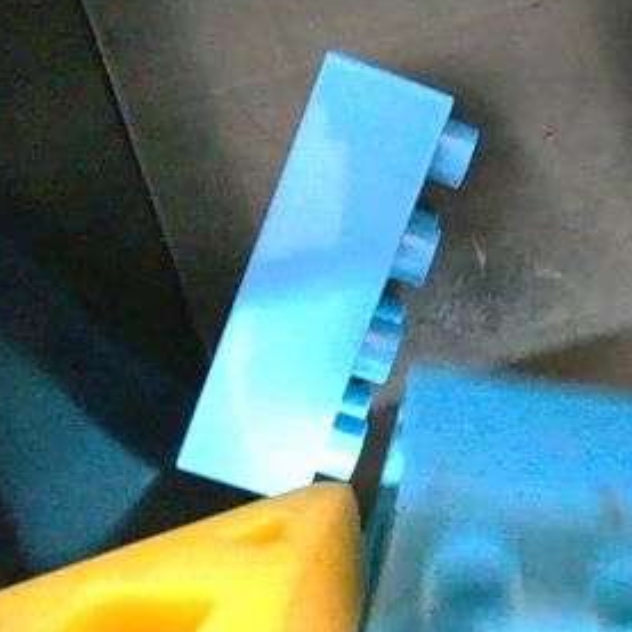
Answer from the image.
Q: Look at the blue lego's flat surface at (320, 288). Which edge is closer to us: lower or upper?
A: upper
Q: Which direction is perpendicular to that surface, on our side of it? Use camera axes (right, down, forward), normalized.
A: (-0.11, 0.22, -0.97)
